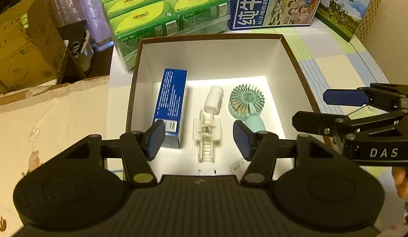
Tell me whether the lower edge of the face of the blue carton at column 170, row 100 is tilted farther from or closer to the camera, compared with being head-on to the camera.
closer to the camera

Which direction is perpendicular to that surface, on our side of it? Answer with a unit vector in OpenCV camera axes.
x=0.05, y=-0.42, z=-0.91

